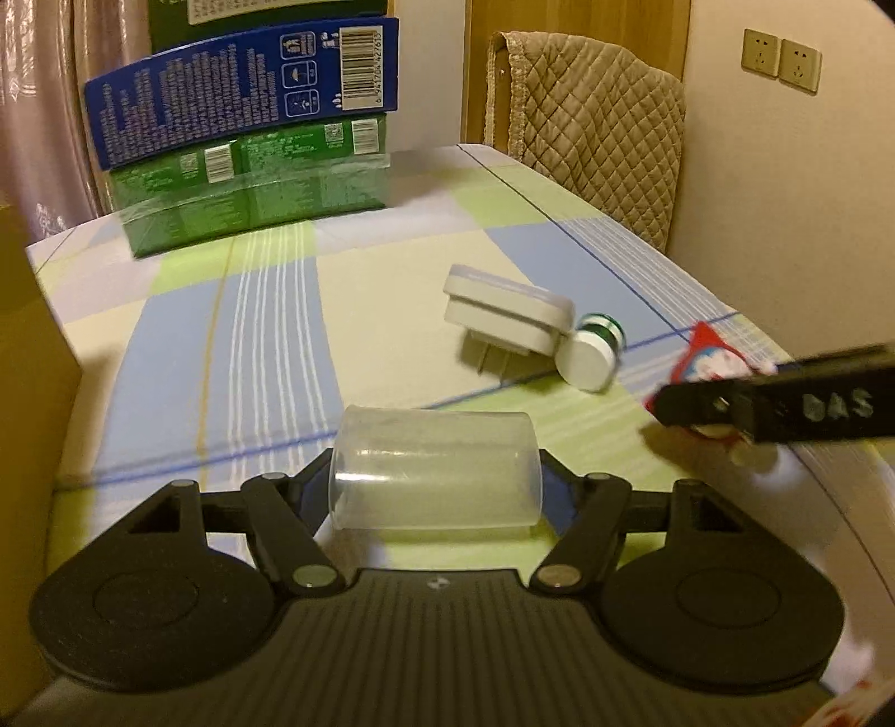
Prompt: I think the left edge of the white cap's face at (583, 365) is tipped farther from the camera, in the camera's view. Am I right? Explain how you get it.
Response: Normal (right, down, forward): [-0.45, 0.53, -0.71]
Result: Yes.

